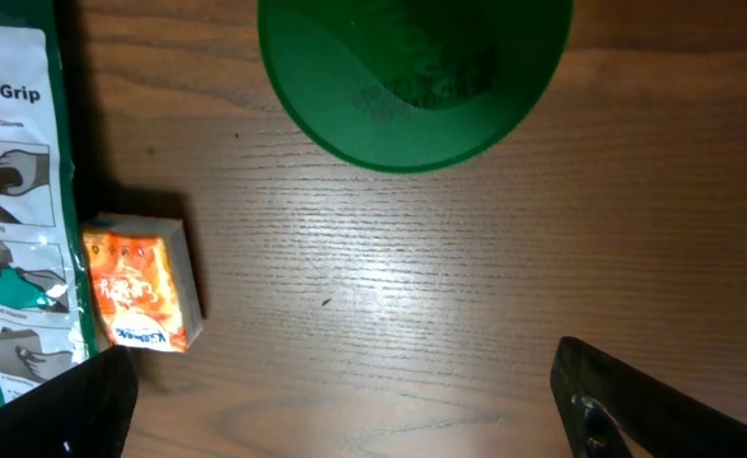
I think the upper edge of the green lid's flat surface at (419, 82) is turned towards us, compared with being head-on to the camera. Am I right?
Yes.
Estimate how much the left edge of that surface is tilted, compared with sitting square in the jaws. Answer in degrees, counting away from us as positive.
9
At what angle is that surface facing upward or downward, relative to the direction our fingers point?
4 degrees downward.
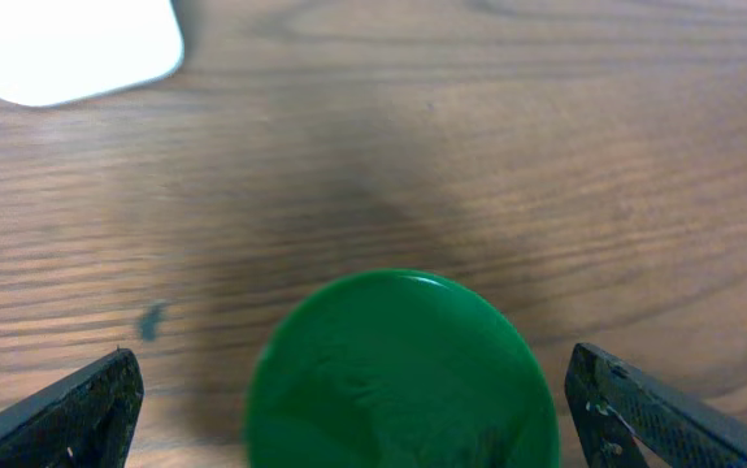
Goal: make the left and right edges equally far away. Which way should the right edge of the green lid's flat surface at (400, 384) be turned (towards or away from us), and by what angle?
Turn it 11 degrees towards us.
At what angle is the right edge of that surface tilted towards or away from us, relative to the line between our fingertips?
5 degrees away from us.
